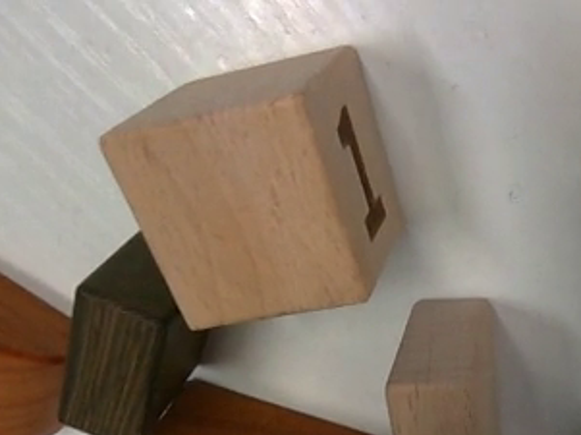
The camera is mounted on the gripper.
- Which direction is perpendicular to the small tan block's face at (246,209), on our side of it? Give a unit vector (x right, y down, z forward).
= (-0.29, 0.33, -0.90)
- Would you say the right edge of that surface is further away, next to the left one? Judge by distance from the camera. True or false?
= False
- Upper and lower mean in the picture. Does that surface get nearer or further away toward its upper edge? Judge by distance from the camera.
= Nearer
